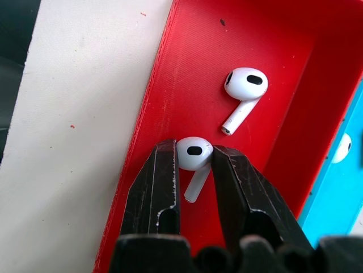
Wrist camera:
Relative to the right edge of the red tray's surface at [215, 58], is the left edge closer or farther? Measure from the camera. Closer
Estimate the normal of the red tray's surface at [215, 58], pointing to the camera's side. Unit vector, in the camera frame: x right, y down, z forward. x=0.21, y=0.21, z=-0.96
